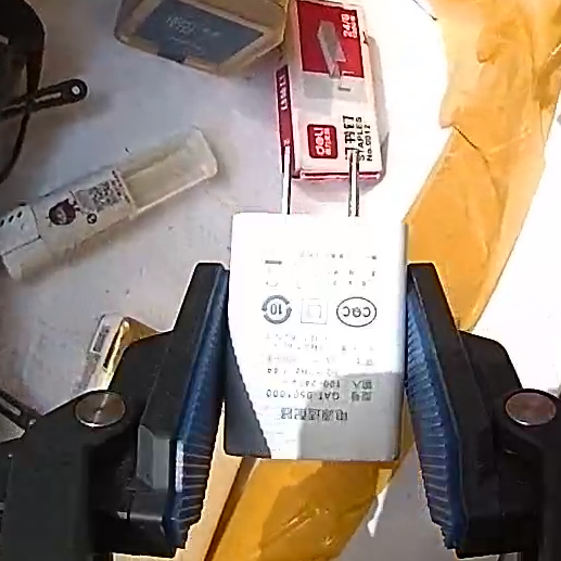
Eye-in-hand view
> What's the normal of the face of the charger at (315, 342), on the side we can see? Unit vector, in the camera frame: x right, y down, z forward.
[-0.06, 0.00, -1.00]
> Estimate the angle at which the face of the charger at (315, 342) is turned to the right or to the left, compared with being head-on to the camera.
left by 1°
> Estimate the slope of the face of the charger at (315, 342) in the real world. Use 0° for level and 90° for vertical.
33°
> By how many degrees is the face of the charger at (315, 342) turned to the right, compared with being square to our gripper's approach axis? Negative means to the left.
-2
